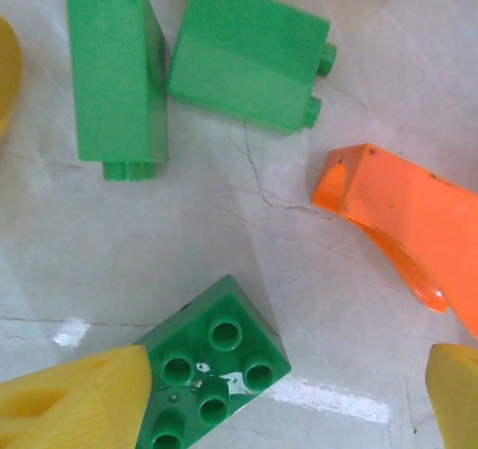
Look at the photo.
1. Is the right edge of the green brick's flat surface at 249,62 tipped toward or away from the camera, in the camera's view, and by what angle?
away by 5 degrees
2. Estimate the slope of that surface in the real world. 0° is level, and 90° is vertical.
1 degree
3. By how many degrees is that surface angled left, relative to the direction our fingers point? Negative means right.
-11
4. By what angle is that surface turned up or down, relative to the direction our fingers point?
up by 17 degrees
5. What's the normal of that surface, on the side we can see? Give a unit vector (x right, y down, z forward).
x=0.06, y=0.15, z=-0.99
